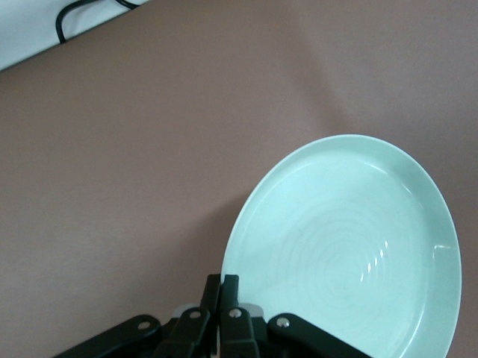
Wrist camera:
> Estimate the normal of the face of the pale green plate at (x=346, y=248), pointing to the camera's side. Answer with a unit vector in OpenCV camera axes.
(0.29, -0.02, -0.96)
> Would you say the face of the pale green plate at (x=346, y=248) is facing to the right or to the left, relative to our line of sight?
To the right.
